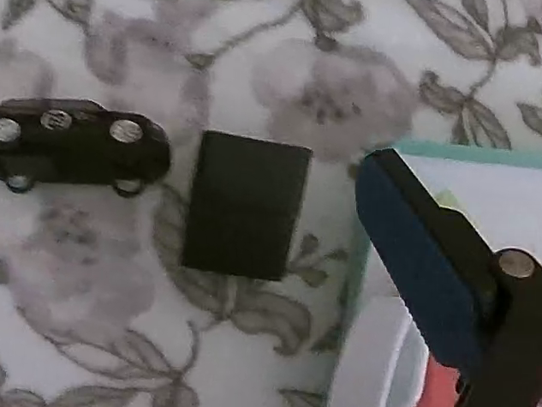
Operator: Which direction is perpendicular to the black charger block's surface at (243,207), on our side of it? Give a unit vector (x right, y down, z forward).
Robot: [0.32, 0.03, -0.95]
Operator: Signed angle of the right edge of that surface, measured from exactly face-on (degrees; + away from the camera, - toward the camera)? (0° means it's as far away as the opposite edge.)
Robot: 16
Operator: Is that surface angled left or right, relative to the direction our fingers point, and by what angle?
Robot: Right by 6°.
